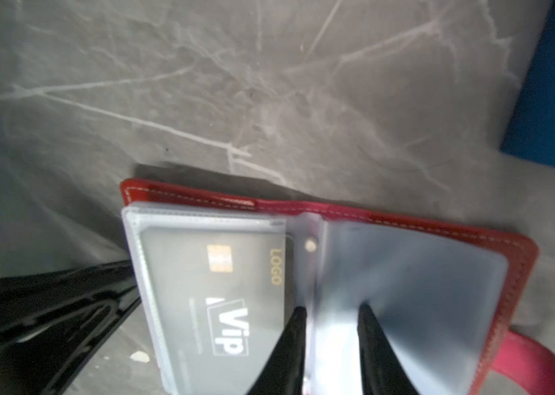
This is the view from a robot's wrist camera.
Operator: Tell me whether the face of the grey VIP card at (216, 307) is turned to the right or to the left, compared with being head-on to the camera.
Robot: left
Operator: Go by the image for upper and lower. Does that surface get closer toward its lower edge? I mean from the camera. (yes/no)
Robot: no
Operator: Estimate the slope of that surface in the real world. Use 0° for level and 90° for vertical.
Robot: 5 degrees
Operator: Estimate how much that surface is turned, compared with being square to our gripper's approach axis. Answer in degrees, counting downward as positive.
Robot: -9
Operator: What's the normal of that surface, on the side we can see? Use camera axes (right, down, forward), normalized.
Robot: [-0.24, 0.32, -0.92]
